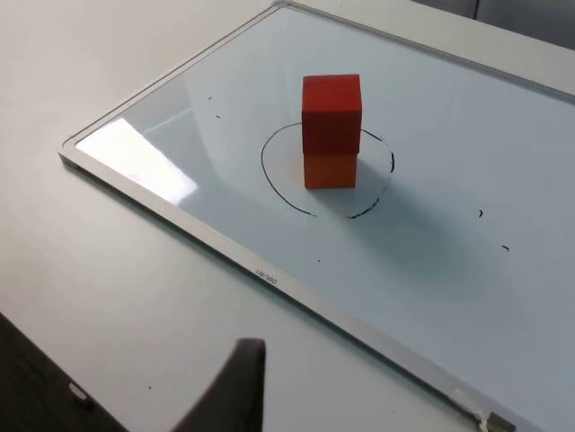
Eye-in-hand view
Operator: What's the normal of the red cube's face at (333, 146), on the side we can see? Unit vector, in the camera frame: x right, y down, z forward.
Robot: (-0.07, 0.79, -0.61)
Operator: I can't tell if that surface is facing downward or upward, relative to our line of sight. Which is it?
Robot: down
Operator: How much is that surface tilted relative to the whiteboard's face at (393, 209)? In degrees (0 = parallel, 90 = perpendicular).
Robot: 86 deg
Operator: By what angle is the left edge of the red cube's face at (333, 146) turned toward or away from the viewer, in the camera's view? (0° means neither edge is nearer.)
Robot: 2 deg away
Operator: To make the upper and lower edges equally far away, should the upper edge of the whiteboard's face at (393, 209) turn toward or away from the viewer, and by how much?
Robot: turn it 43 deg toward the viewer
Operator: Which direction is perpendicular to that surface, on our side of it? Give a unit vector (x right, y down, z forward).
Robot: (-0.05, -0.67, -0.74)
